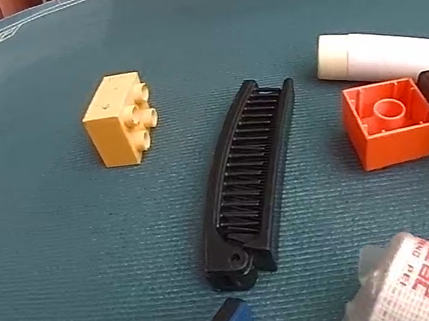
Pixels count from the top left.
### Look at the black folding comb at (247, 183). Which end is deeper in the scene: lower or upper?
Upper.

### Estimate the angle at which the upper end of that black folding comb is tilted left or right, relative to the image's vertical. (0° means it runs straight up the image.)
9 degrees right.

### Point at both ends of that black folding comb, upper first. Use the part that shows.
(267, 74) and (234, 293)

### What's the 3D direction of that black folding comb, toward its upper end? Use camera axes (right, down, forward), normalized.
(0.18, -0.73, 0.66)

